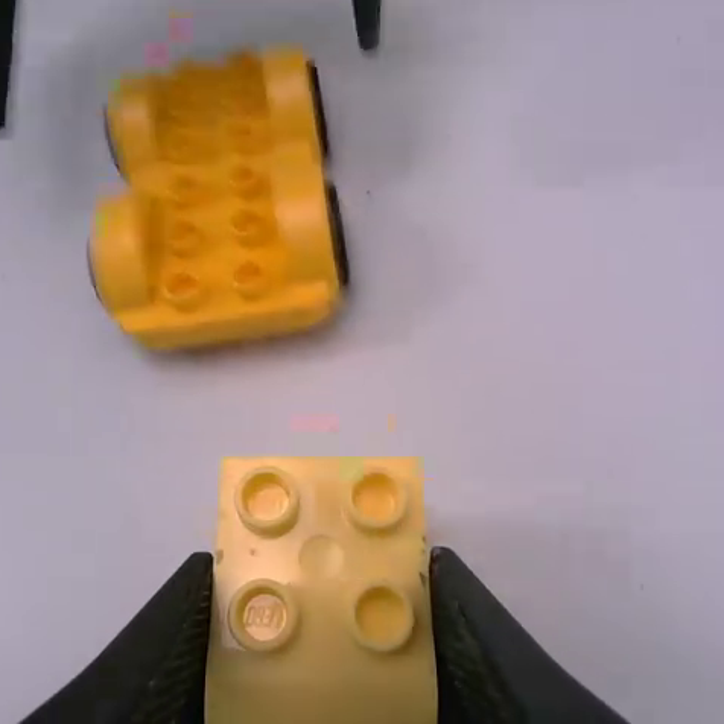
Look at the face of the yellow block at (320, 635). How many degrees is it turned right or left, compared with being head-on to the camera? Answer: 0°
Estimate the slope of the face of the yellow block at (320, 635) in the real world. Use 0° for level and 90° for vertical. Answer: 9°
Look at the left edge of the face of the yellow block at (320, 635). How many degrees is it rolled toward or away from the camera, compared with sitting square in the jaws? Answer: 0°
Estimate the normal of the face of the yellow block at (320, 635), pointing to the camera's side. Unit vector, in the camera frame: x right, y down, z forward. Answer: (0.06, -0.40, -0.92)
